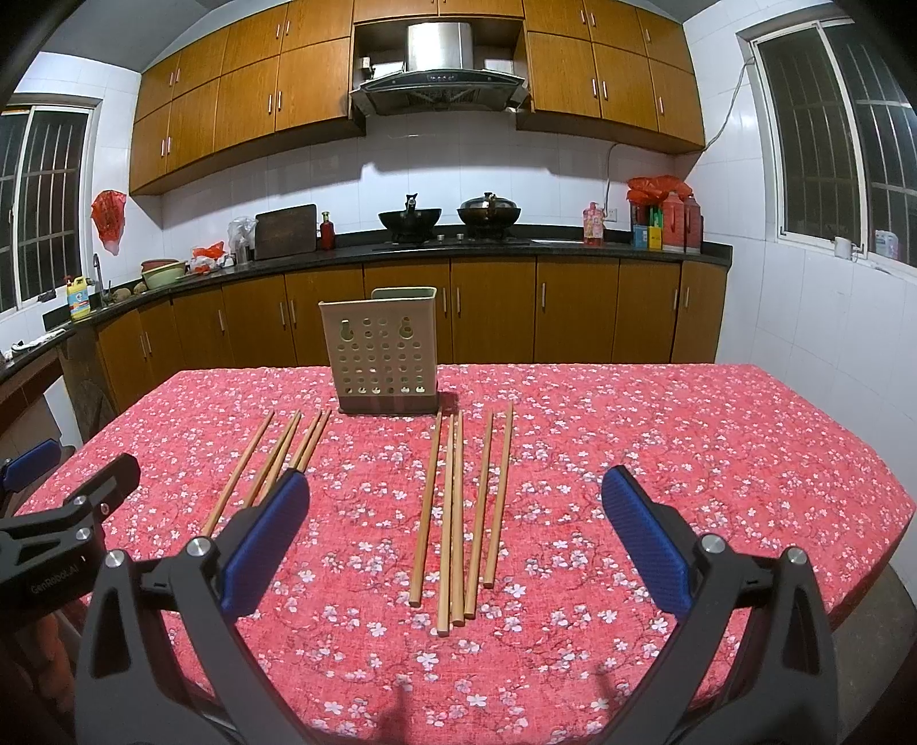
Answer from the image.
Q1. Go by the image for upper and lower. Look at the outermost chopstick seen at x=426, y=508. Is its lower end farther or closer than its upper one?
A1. closer

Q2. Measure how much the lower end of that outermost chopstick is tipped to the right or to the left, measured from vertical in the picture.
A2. 8° left

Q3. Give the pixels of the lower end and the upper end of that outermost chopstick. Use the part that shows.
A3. x=413, y=607 and x=440, y=409

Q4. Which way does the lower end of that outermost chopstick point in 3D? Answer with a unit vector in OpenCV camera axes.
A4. (-0.03, 0.42, -0.91)

